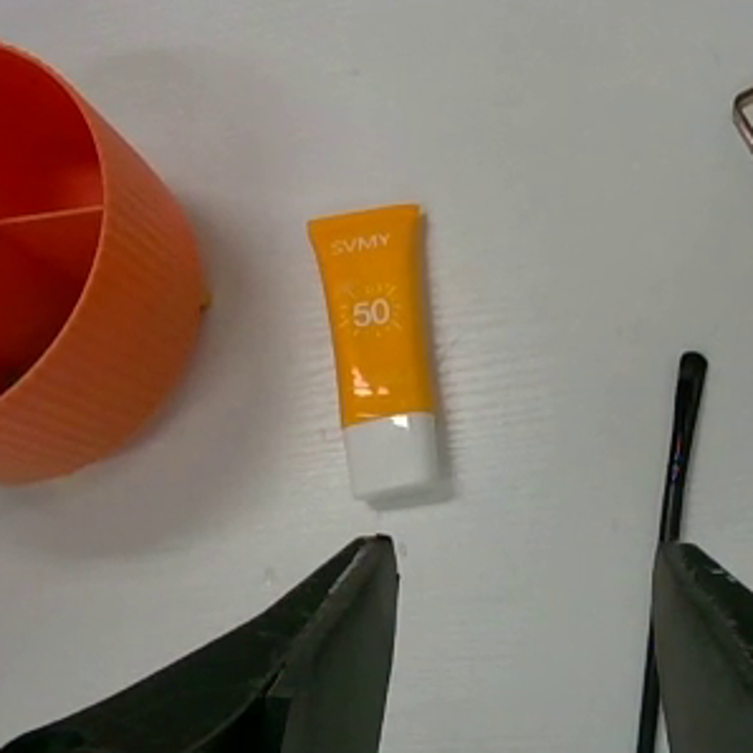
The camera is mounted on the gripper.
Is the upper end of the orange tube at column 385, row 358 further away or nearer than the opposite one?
further away

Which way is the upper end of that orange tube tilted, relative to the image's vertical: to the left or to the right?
to the left

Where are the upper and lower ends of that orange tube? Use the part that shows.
column 362, row 208 and column 407, row 504

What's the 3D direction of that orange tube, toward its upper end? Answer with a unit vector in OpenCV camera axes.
[-0.14, -0.94, 0.30]

